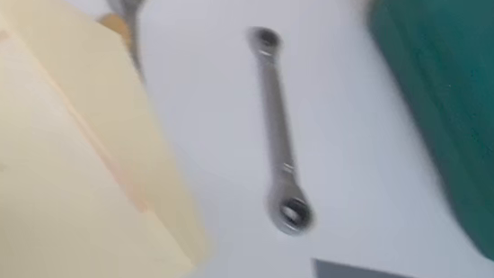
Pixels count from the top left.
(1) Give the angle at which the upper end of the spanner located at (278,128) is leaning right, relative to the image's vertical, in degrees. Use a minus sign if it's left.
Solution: -8
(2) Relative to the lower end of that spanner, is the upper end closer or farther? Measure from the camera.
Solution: farther
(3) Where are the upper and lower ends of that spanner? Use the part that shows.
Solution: (263,26) and (293,233)
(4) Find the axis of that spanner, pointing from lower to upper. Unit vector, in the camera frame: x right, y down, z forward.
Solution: (-0.08, -0.85, 0.51)
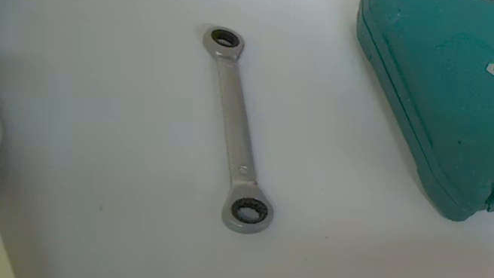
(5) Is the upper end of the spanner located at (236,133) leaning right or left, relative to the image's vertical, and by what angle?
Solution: 8° left
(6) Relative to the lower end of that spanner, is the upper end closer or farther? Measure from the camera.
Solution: farther
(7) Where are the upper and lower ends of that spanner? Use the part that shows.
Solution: (222,27) and (250,233)
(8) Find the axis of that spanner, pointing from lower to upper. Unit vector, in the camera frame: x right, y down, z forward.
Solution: (-0.06, -0.82, 0.57)
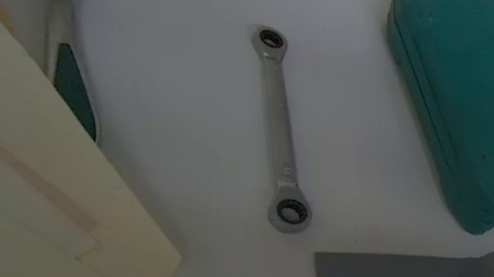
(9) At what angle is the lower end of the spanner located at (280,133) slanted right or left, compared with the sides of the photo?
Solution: 7° right
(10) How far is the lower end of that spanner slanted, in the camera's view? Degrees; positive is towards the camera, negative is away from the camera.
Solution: 34
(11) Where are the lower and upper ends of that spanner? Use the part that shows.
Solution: (292,232) and (267,27)
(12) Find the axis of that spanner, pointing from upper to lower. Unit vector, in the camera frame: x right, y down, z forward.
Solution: (0.03, 0.84, -0.54)
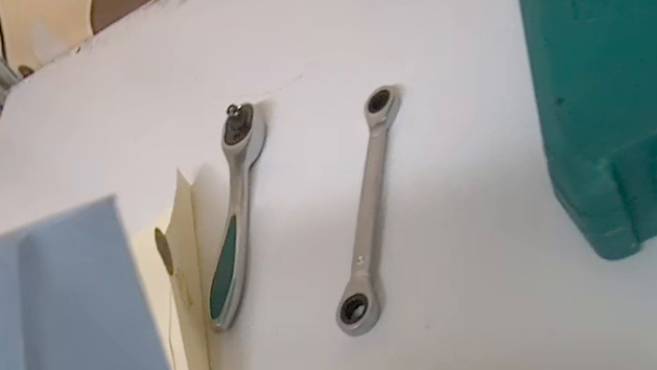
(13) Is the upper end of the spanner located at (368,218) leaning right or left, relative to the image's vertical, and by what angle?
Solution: 6° right
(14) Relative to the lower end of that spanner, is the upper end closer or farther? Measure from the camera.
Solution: farther
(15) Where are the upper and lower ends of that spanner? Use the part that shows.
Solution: (383,85) and (355,336)
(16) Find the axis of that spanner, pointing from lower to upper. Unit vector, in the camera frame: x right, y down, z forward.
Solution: (0.09, -0.76, 0.64)
